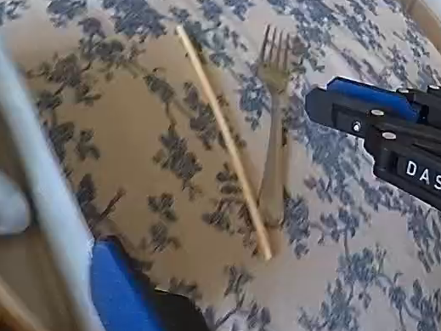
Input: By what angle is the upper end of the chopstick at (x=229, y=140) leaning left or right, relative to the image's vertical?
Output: 21 degrees left.
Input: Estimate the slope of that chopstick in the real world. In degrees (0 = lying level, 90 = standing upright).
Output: 0 degrees.
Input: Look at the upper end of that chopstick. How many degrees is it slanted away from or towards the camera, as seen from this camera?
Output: 32 degrees away.
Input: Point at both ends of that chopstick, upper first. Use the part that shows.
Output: (x=178, y=24) and (x=269, y=260)
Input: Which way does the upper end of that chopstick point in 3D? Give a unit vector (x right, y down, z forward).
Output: (-0.31, -0.82, 0.48)
